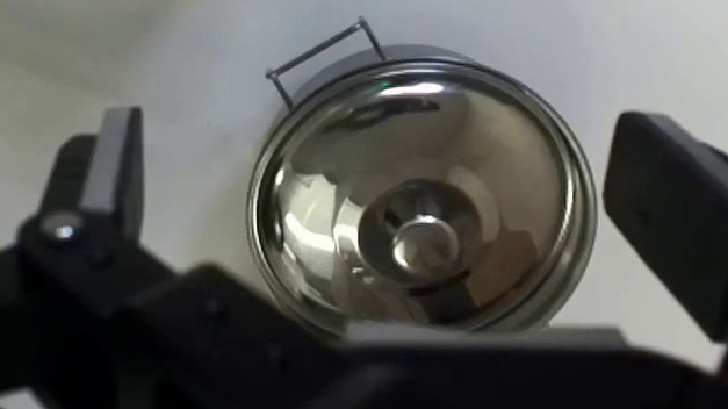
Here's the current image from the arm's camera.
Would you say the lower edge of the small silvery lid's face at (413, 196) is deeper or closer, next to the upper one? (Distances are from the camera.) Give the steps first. Normal (right, down, forward): [-0.03, 0.34, -0.94]
Result: deeper
